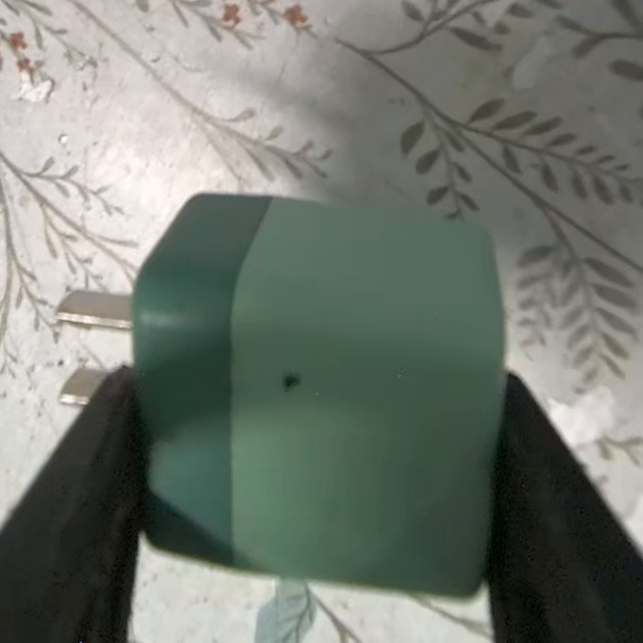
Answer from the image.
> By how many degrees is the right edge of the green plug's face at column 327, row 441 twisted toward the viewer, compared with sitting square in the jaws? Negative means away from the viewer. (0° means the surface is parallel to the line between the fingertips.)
8
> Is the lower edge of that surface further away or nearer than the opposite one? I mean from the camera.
further away
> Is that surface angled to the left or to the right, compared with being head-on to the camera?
left
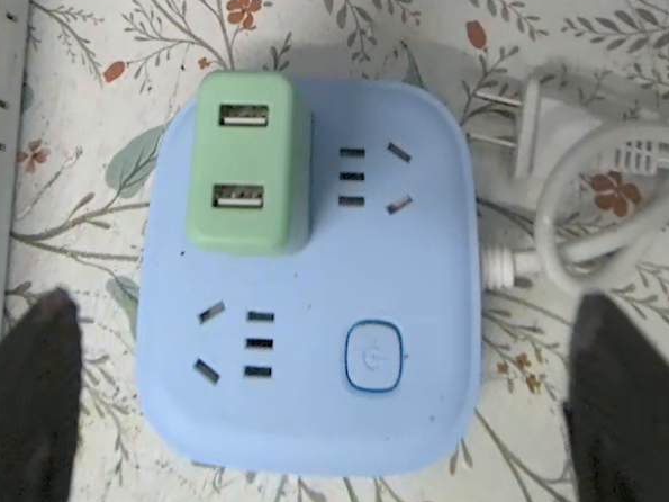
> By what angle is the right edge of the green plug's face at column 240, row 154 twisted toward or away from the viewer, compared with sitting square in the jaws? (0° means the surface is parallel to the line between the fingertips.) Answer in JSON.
{"direction": "toward", "degrees": 3}
